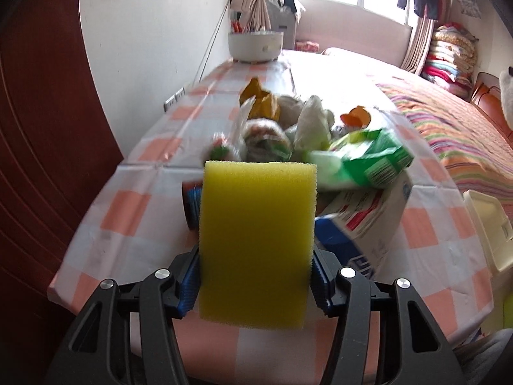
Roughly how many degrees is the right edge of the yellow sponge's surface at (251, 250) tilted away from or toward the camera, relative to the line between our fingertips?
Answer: 8° toward
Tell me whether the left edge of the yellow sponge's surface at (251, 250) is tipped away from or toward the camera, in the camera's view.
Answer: away
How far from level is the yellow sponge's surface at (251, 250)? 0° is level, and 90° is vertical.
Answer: 35°
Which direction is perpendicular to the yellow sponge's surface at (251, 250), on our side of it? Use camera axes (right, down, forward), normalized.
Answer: [-0.12, -0.11, -0.99]
